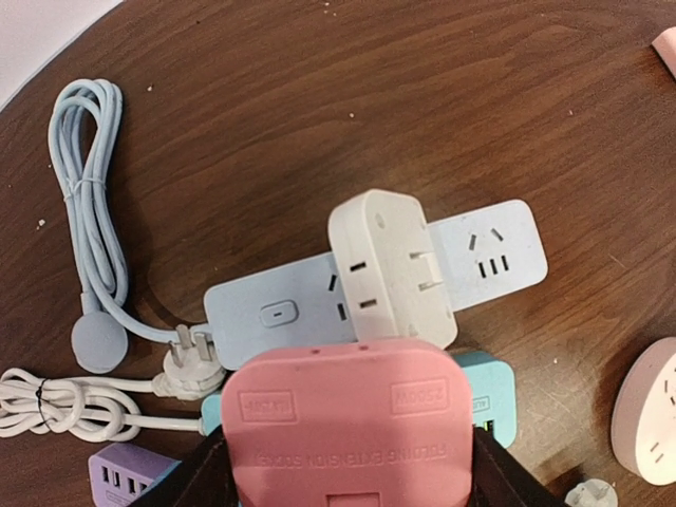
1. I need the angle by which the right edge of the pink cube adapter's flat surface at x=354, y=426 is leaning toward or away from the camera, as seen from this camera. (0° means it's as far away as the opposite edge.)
Toward the camera by 1 degree.
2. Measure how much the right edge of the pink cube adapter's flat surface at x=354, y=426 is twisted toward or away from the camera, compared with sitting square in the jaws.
Toward the camera by 1 degree.
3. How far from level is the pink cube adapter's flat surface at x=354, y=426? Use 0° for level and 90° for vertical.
2 degrees.
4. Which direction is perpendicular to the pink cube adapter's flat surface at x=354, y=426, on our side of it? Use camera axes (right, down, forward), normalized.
[-0.06, -0.09, -0.99]
